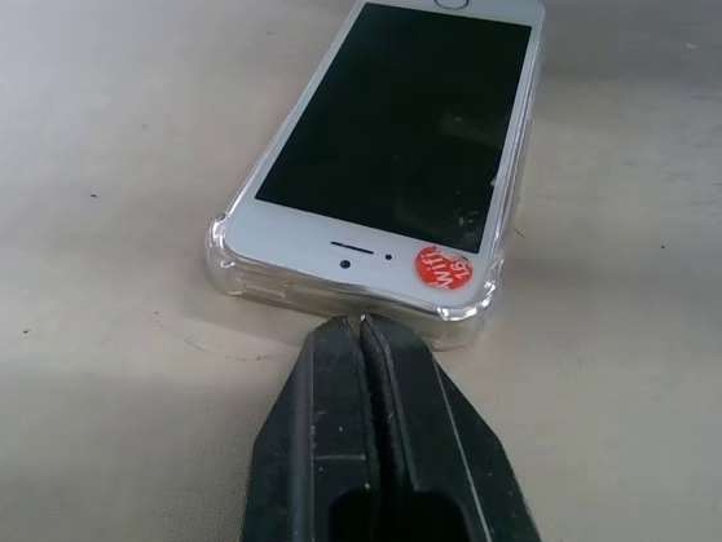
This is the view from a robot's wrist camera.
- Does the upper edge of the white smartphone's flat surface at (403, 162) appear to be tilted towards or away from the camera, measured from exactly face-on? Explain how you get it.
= Normal (right, down, forward): (0.05, -0.59, -0.81)
Result: Away
